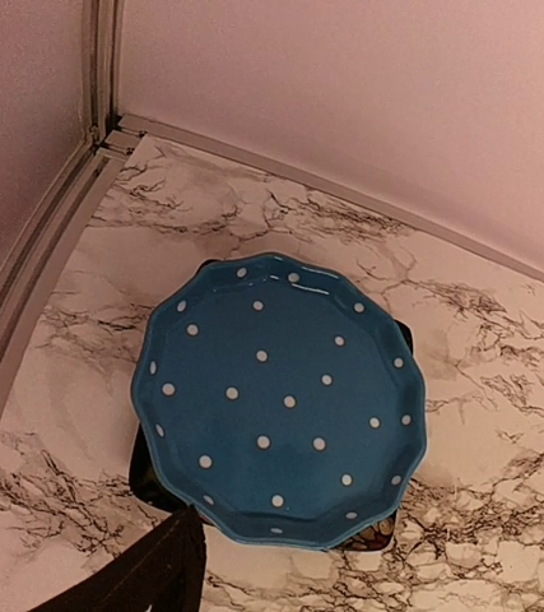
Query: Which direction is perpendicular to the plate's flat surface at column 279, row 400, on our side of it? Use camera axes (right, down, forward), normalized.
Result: x=0.28, y=-0.46, z=-0.84
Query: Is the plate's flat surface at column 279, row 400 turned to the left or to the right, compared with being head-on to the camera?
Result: To the right.
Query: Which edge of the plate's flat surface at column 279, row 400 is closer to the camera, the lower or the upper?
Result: The lower edge.
